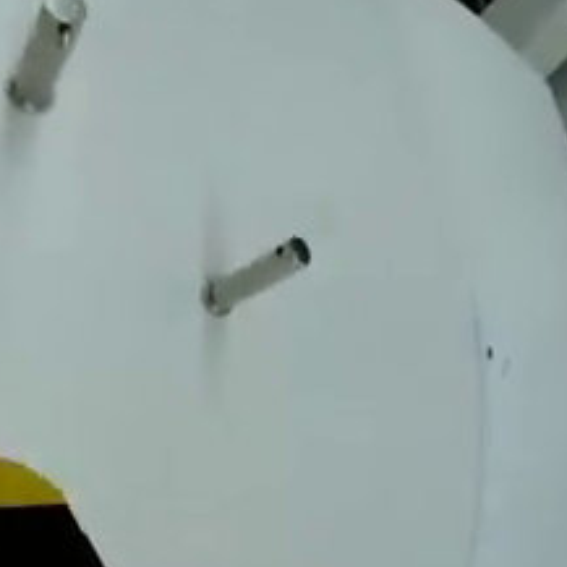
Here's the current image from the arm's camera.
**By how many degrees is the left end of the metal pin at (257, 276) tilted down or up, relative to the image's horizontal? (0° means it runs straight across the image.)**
28° down.

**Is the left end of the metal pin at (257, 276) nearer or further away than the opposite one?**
Further away.

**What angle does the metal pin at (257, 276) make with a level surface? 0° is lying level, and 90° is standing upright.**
89°.

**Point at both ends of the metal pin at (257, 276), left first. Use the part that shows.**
(204, 303) and (308, 248)

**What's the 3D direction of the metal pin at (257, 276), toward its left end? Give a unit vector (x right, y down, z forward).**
[-0.65, 0.28, 0.71]

